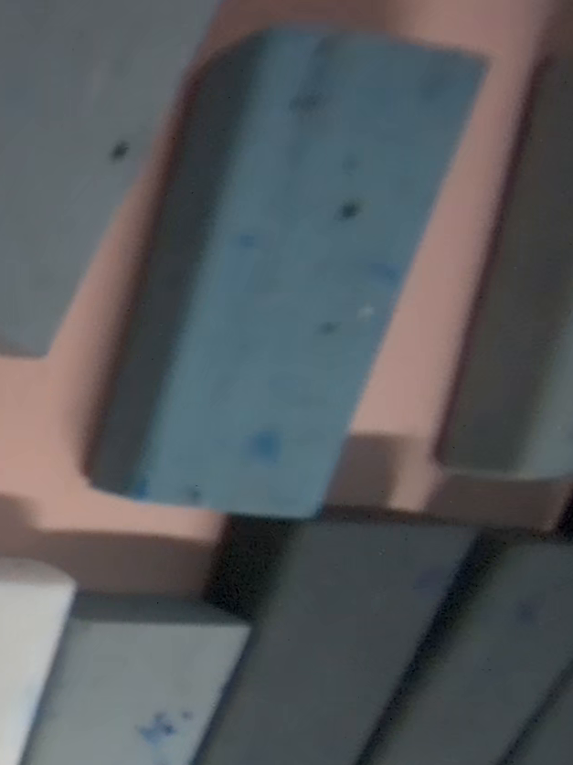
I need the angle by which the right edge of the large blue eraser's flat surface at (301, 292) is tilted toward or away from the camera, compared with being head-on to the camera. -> 46° away from the camera
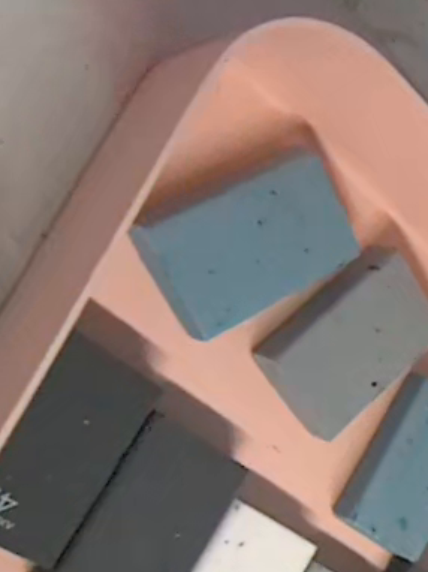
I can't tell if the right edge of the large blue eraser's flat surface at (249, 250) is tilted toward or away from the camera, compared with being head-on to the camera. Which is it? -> away from the camera
